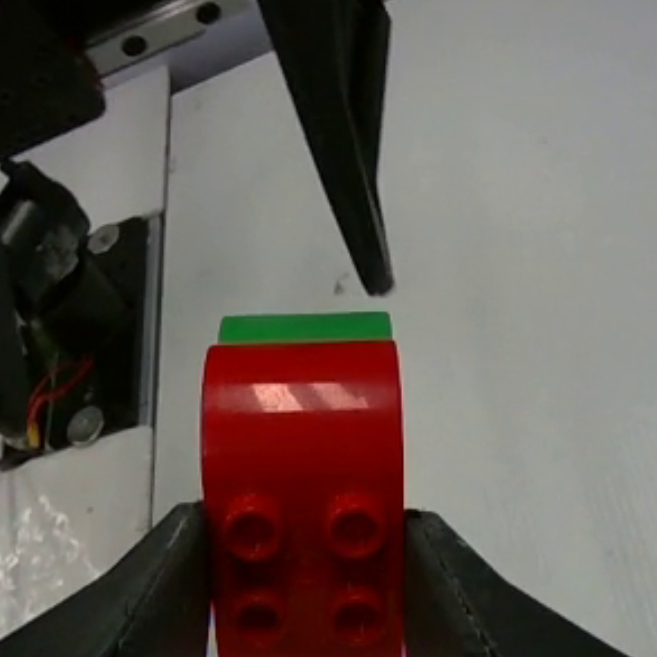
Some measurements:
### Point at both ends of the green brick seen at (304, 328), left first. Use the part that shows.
(218, 331) and (391, 325)

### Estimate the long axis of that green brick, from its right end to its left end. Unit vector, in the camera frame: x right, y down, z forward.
x=-1.00, y=0.03, z=0.02

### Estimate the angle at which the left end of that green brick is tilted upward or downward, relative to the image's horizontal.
2 degrees downward

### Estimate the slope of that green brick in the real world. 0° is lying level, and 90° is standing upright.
21 degrees

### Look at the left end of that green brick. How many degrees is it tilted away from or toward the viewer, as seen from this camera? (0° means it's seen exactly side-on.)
2 degrees away from the viewer

